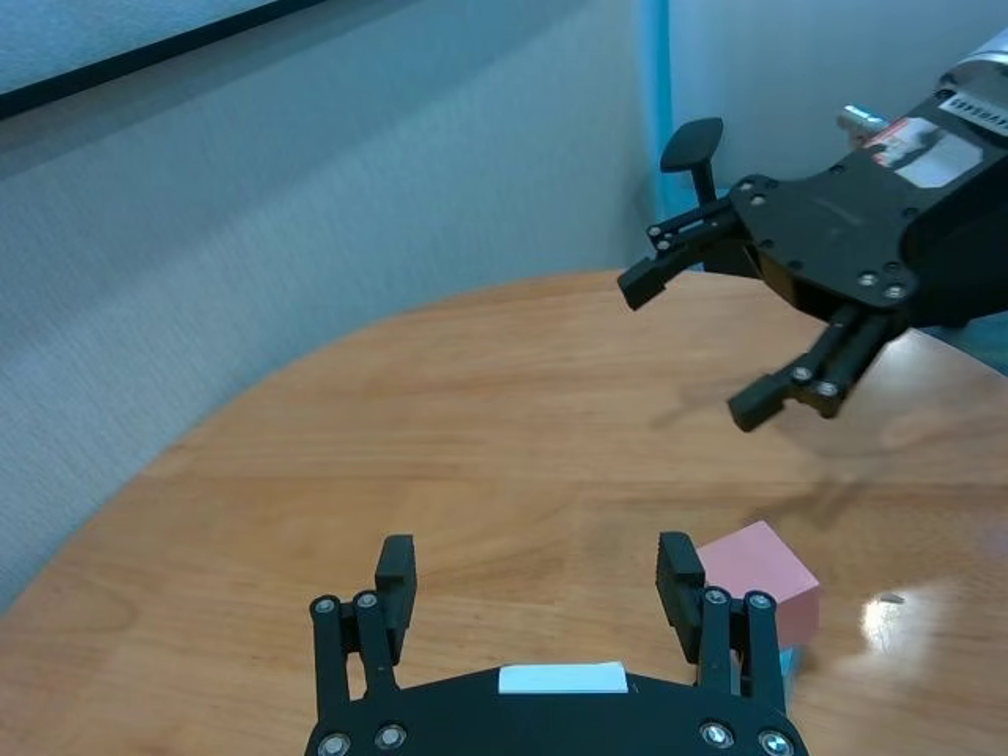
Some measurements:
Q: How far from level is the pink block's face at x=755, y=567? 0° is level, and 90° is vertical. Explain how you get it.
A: Normal (right, down, forward): (-0.24, -0.81, -0.53)
Up: (-0.26, -0.78, -0.57)
Result: 3 degrees
